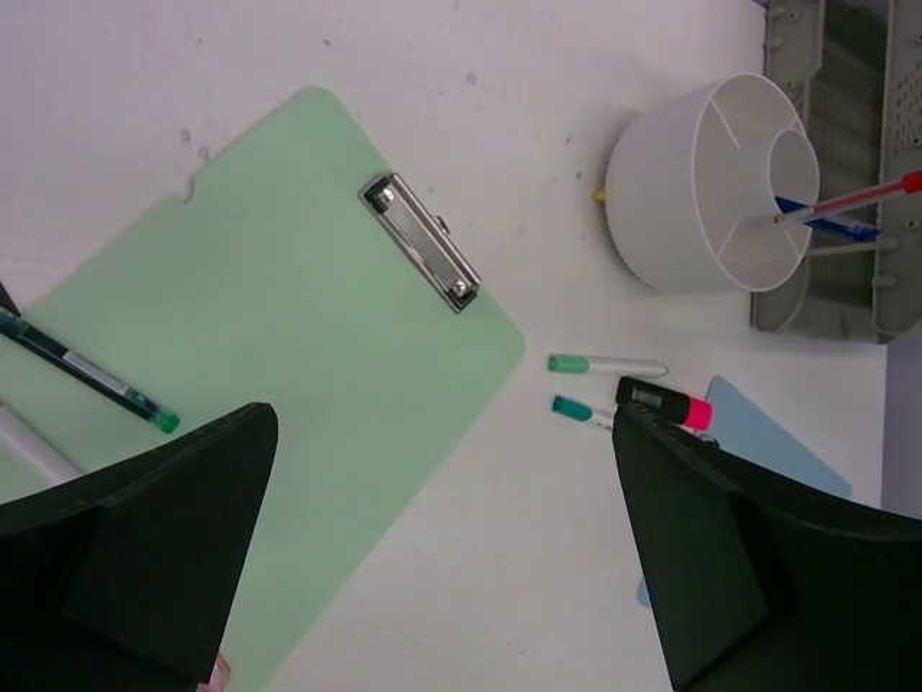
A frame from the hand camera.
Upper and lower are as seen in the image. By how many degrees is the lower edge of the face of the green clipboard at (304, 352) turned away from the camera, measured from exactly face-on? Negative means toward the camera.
2

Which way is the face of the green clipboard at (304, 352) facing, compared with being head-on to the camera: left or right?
Right.

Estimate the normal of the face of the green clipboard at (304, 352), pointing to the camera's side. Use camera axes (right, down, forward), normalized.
[0.52, 0.02, -0.85]

